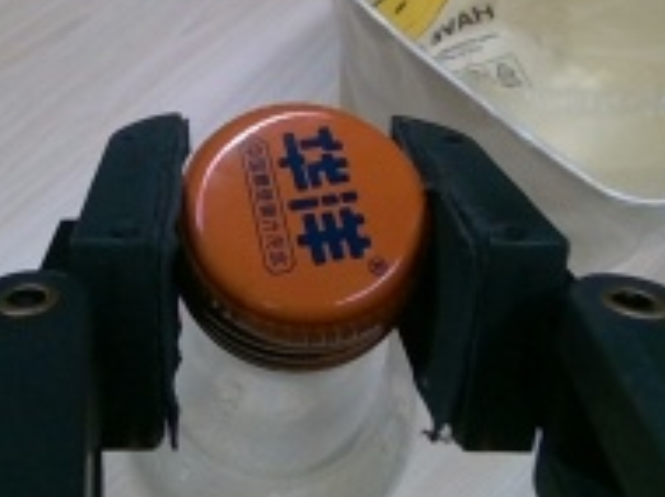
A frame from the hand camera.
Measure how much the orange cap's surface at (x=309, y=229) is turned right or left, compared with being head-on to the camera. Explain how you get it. Normal (right, down, forward): x=0.12, y=-0.46, z=-0.88
Result: 6° right.
